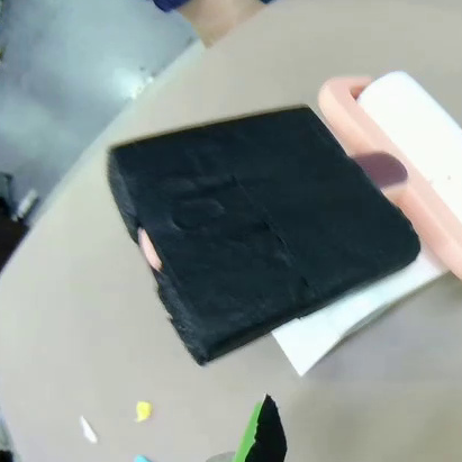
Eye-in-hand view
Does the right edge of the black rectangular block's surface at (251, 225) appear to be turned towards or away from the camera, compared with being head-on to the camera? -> Away
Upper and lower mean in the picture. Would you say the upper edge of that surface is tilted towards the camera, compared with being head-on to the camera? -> No
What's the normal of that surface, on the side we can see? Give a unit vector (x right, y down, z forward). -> [0.09, -0.60, -0.80]
